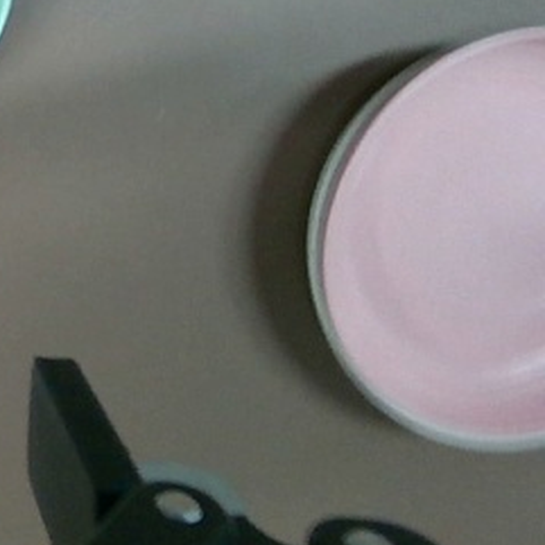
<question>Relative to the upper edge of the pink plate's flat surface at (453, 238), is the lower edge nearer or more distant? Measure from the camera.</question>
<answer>more distant</answer>
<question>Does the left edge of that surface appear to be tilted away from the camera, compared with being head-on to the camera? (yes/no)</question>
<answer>no</answer>
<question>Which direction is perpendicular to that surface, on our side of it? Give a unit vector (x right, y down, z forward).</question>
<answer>(0.51, 0.26, -0.82)</answer>
